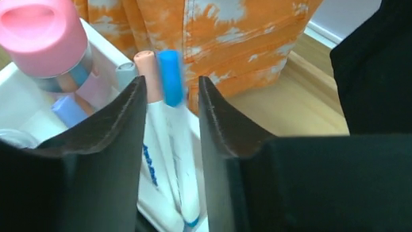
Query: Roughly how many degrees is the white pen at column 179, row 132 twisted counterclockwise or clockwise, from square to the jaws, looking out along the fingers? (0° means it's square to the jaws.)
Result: 7 degrees counterclockwise
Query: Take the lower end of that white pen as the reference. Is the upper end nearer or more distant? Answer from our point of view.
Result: Nearer
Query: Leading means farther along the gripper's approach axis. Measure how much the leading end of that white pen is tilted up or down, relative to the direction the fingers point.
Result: 62 degrees up
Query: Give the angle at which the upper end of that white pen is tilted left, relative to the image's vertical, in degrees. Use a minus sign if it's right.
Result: 9
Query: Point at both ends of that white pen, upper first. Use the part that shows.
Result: column 166, row 50 and column 194, row 226
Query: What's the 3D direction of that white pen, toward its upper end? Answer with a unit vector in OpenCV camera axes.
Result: x=-0.09, y=-0.81, z=-0.57
